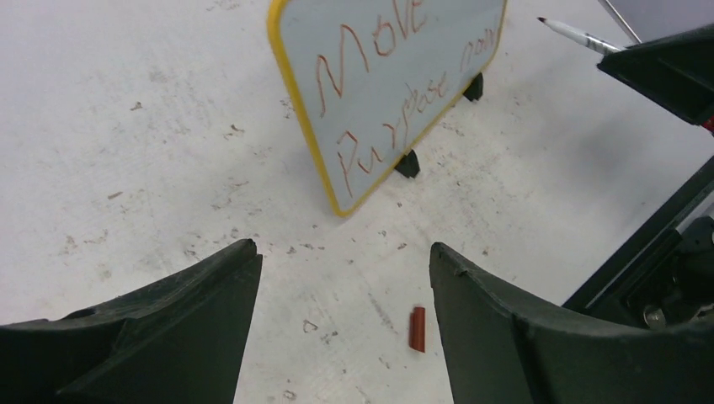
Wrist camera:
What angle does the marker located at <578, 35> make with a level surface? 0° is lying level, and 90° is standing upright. 16°
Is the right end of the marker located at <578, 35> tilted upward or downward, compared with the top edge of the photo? Down
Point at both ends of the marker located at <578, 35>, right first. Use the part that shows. <620, 54> and <538, 17>
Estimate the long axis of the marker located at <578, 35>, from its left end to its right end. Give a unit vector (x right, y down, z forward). [0.80, 0.54, -0.26]
